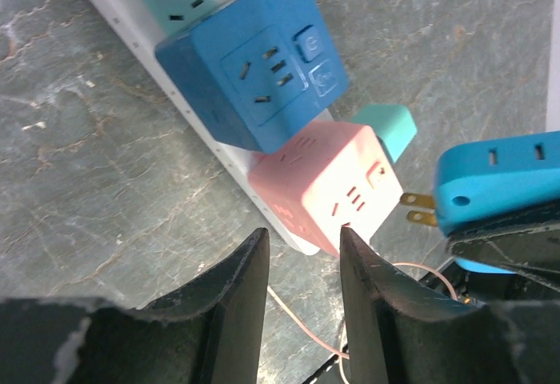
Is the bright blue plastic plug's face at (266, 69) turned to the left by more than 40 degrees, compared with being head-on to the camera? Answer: No.
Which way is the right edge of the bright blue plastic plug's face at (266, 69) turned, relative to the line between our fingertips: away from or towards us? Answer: Away.
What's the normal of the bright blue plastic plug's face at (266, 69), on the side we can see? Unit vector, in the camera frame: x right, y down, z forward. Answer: (0.52, 0.20, -0.83)
